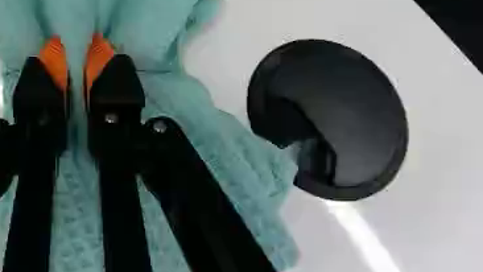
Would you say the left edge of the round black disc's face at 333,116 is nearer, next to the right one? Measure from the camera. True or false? true
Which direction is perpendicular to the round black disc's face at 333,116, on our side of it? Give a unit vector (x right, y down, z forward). [0.34, 0.07, -0.94]
